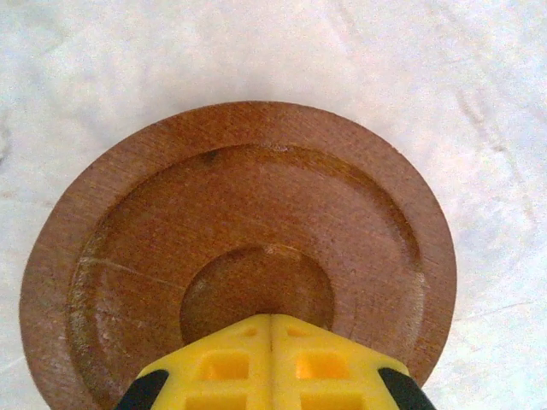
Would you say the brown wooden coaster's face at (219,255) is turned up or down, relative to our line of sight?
Down

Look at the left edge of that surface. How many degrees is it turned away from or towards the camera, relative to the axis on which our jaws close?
6° towards the camera

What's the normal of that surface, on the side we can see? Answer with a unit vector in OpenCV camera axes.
(0.12, 0.23, -0.96)

